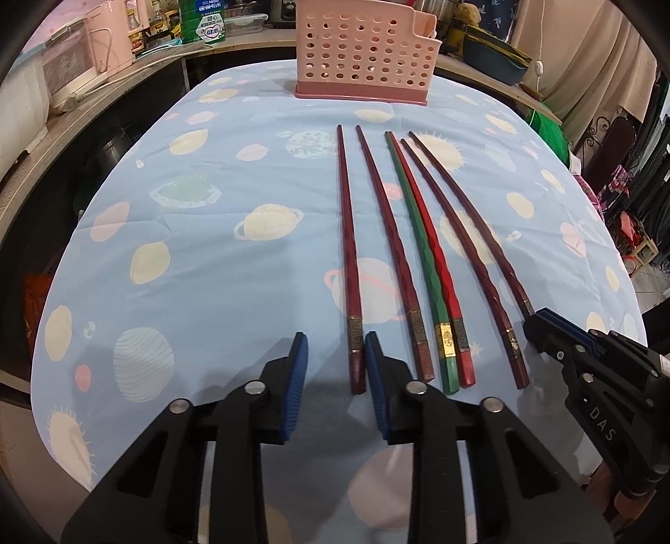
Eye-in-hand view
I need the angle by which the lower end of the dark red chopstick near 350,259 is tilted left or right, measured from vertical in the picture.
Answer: 4 degrees right
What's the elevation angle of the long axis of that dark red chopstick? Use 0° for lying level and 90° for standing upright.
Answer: 0 degrees
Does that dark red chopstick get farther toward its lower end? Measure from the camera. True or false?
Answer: false
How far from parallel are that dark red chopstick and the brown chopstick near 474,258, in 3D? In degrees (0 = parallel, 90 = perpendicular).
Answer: 10 degrees
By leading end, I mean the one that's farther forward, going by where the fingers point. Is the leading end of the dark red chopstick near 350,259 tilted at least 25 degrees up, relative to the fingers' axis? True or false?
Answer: true
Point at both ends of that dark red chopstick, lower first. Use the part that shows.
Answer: 358,394 and 339,125
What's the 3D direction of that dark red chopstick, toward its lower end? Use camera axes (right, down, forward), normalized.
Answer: (0.03, 0.87, -0.49)
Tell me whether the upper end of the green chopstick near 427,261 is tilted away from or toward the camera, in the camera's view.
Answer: away from the camera
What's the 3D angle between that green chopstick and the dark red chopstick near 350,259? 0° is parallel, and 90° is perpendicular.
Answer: 1 degree
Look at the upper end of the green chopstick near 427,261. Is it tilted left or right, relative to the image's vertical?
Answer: left
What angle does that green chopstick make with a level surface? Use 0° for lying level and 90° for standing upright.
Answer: 0 degrees
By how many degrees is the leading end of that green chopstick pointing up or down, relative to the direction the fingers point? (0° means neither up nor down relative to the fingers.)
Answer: 44 degrees up
